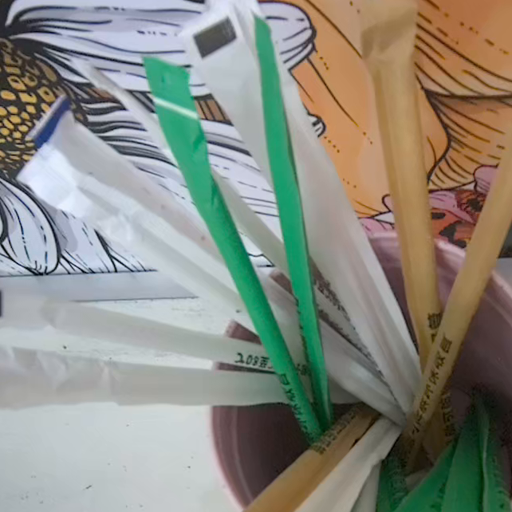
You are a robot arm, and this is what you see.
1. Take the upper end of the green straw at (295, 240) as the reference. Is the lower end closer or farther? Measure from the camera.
Farther
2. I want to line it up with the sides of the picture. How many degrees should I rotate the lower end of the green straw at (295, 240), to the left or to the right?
Turn it 10° to the left
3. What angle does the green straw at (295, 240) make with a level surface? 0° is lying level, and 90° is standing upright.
56°
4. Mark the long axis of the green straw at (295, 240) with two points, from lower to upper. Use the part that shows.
(326, 424) and (258, 17)
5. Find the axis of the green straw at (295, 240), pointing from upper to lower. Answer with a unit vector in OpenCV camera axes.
[0.18, 0.90, 0.41]
